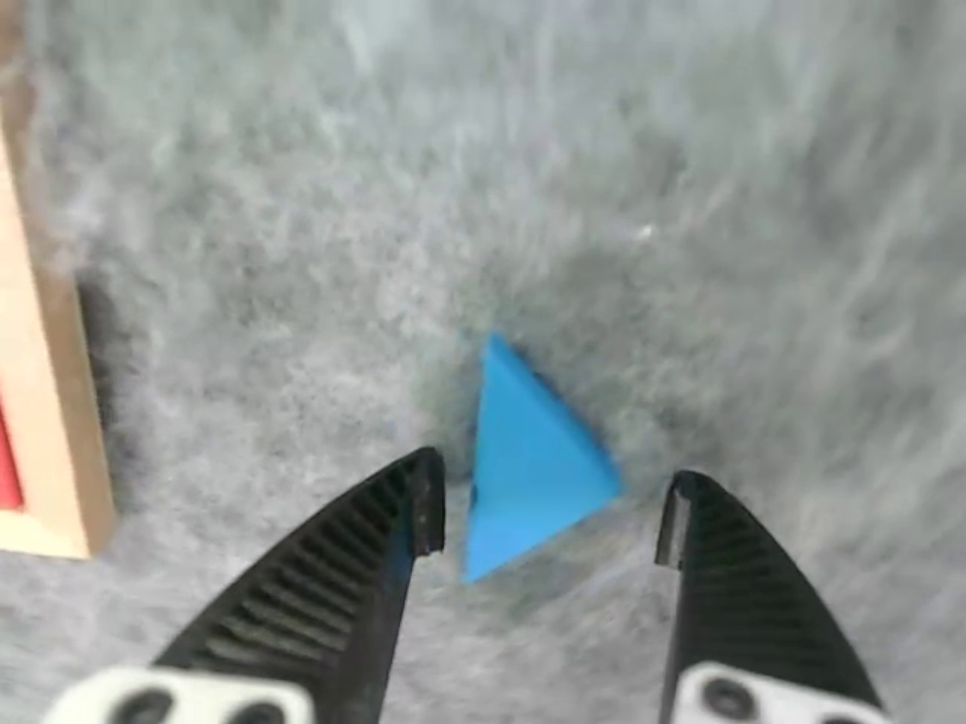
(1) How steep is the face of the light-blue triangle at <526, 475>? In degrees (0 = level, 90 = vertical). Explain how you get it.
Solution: Normal (right, down, forward): [-0.11, 0.43, -0.89]
Up: [-0.07, 0.47, -0.88]
Result: 3 degrees.
